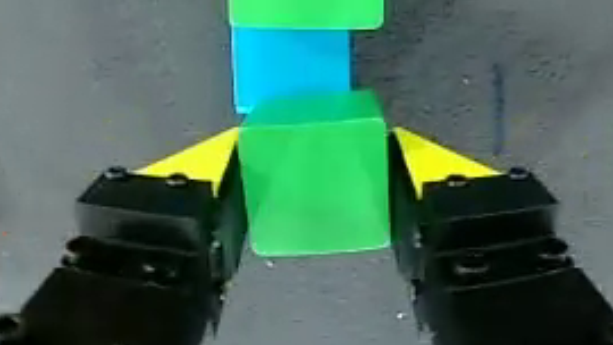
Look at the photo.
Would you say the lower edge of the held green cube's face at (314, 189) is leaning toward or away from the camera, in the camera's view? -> Away from the camera
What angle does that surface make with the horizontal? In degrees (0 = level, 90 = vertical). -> 4 degrees
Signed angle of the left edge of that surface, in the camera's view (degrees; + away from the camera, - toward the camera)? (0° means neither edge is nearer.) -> 1
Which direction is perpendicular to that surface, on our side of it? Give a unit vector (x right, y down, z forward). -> (-0.04, 0.39, -0.92)
